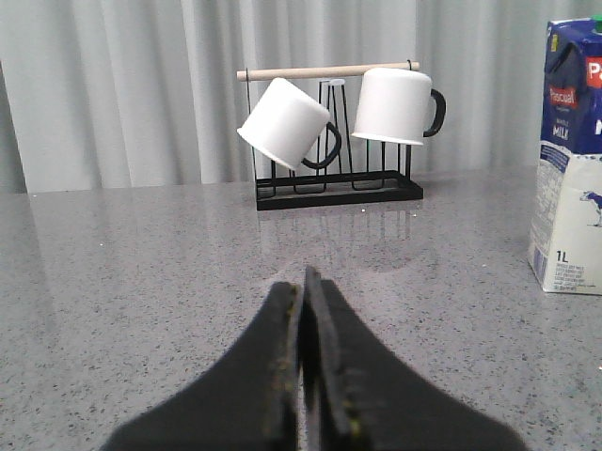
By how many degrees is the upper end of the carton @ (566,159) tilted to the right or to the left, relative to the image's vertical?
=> right by 2 degrees
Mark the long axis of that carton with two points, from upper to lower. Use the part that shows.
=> (570,19) and (561,292)
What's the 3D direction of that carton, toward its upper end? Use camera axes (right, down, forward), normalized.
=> (-0.04, -0.98, -0.18)
